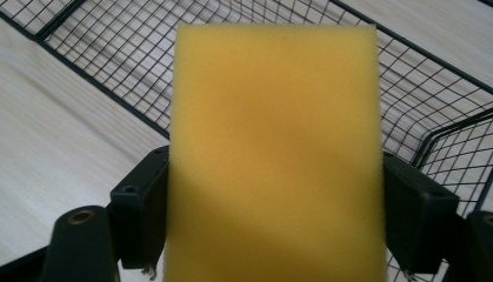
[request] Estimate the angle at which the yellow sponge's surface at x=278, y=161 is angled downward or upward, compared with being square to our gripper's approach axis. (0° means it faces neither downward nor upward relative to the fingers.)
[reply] up by 22 degrees
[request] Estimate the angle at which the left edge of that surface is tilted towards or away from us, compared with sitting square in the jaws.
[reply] away by 1 degree
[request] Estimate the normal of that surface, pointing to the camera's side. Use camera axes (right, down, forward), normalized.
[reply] x=0.01, y=-0.09, z=-1.00
